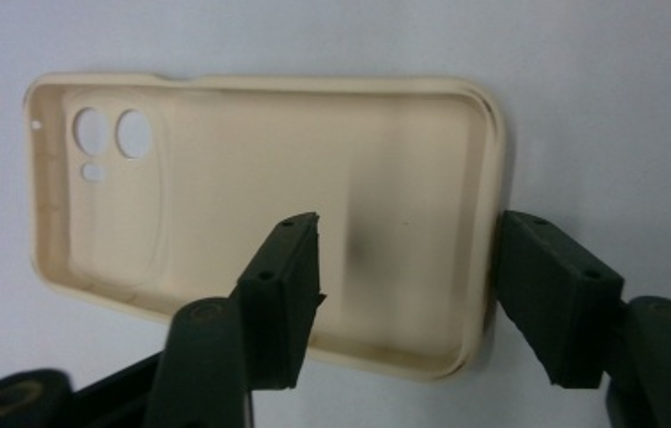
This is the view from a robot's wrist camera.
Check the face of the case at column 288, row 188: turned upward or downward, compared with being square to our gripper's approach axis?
up
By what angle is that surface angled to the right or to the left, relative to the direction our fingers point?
left by 17°
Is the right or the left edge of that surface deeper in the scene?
left
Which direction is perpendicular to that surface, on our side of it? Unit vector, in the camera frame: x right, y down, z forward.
x=-0.39, y=0.11, z=-0.91
